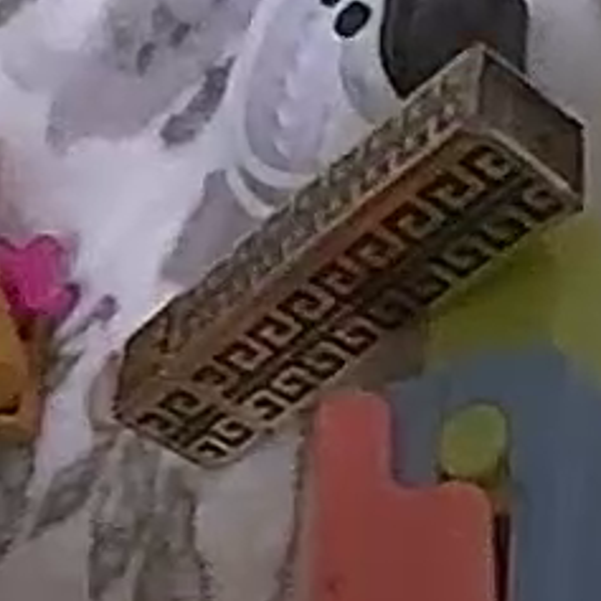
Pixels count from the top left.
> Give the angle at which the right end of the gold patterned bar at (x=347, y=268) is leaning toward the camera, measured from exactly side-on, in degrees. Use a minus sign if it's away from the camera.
38
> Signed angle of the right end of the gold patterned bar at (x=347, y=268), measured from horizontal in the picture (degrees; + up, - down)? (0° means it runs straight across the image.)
39
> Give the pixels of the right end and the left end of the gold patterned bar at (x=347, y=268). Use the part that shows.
(x=561, y=100) and (x=141, y=445)
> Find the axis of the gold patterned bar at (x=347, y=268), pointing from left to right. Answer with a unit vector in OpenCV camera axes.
[0.61, -0.49, -0.63]
